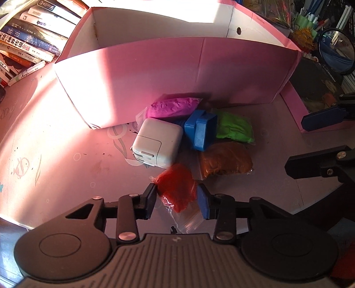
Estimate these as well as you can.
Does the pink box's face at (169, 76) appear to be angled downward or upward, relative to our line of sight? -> Down.
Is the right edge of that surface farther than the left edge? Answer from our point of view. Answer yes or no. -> Yes.
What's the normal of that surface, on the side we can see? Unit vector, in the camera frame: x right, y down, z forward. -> [0.24, 0.87, -0.43]
